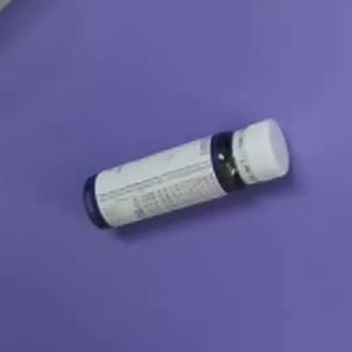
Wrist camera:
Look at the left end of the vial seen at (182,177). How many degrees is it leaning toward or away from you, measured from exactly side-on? away by 18 degrees
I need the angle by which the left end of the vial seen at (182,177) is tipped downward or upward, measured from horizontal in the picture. down by 18 degrees
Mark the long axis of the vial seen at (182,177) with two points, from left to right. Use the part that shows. (85,209) and (286,143)
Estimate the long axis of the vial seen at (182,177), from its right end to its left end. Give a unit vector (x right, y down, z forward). x=-0.91, y=0.29, z=0.31
